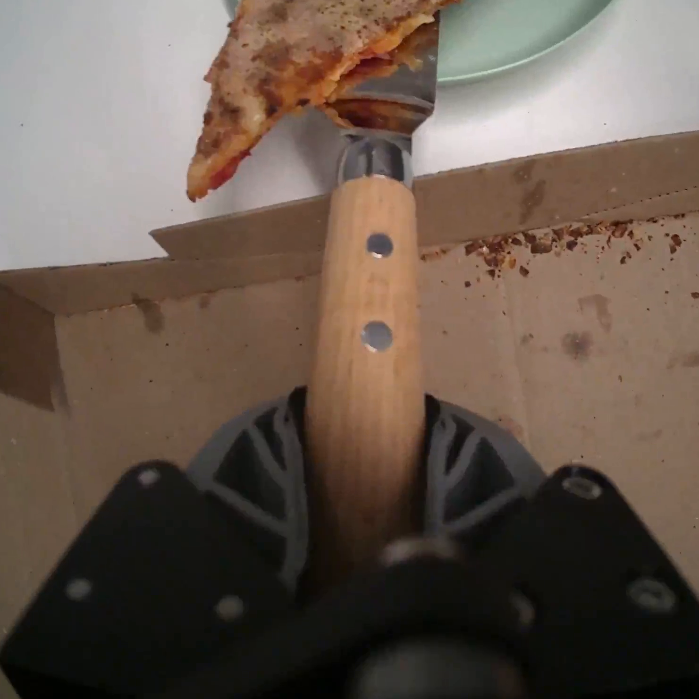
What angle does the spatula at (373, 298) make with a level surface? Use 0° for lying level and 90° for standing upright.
23 deg
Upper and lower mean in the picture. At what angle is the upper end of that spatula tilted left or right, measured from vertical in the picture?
3 deg right
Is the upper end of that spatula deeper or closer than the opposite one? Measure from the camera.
deeper
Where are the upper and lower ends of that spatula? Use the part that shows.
(387, 17) and (358, 590)
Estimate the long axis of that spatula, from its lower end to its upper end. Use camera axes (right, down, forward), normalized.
x=0.07, y=-0.94, z=0.32
